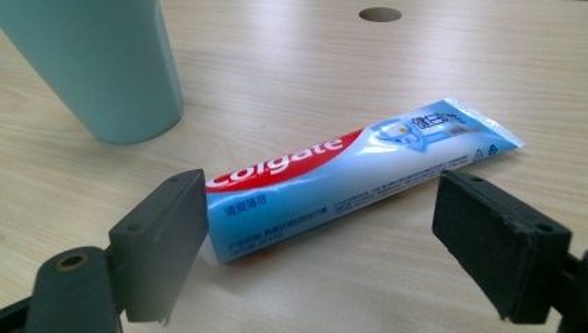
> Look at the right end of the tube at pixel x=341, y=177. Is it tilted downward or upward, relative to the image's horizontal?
upward
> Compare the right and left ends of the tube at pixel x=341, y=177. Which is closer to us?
the left end
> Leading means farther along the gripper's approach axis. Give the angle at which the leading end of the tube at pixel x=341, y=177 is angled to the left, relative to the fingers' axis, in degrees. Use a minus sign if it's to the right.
-64
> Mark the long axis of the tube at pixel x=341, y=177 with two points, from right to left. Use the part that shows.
x=508, y=111 and x=195, y=233
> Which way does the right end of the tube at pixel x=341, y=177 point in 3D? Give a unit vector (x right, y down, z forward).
(0.88, -0.31, 0.36)
